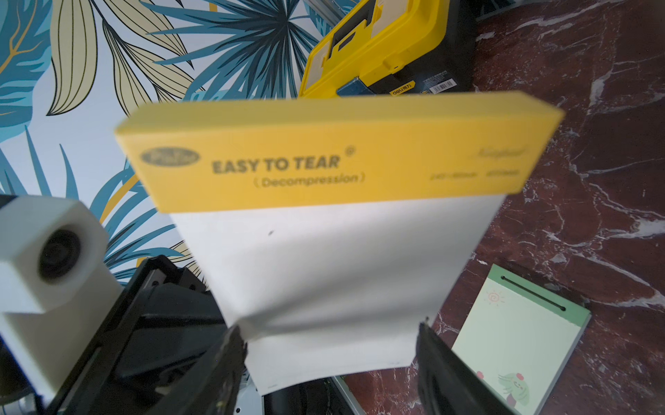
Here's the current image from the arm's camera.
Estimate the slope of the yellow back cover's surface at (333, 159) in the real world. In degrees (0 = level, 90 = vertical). 77°.
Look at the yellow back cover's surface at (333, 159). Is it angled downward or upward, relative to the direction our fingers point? Down.
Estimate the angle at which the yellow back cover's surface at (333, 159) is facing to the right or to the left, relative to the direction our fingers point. 4° right.
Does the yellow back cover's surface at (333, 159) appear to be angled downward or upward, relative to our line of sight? Down.
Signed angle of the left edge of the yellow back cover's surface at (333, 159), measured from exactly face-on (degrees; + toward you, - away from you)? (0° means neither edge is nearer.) 6
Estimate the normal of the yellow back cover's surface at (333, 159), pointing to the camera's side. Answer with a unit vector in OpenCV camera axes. (0.09, 0.62, -0.78)
